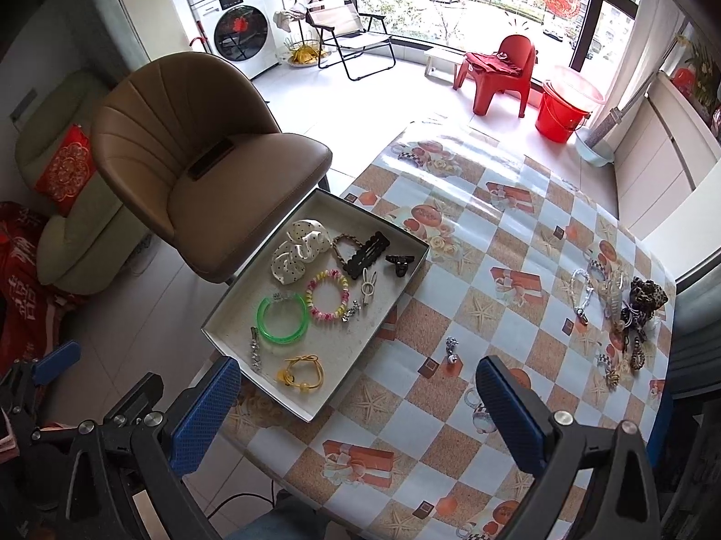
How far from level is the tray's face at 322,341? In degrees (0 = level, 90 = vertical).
1°.

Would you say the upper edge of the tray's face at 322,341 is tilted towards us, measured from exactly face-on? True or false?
False.

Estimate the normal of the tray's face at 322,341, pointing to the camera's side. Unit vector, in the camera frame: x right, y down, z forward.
[-0.05, -0.40, -0.91]

